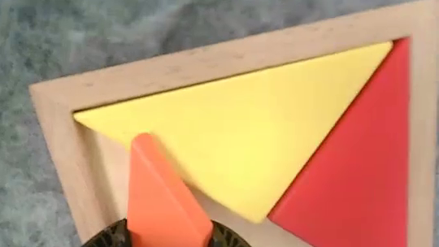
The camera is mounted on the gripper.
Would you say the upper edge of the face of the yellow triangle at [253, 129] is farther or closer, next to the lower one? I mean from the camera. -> closer
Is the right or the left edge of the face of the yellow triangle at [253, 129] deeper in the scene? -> right
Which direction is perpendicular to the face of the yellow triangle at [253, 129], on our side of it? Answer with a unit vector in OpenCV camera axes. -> [0.20, 0.18, -0.96]
